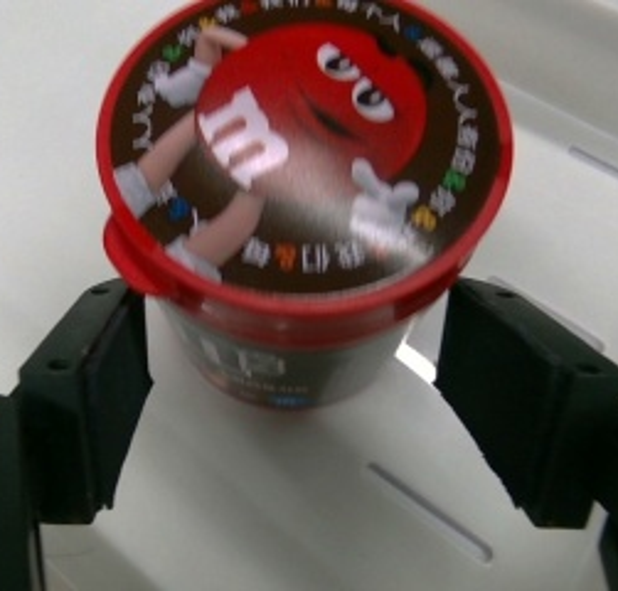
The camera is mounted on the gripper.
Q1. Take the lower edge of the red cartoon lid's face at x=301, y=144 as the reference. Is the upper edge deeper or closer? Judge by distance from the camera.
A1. Deeper

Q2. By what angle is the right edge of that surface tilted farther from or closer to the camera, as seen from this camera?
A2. Farther by 3 degrees

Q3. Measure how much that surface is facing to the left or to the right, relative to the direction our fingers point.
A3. Left by 4 degrees

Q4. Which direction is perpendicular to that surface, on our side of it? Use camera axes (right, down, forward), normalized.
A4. x=0.06, y=-0.28, z=-0.96

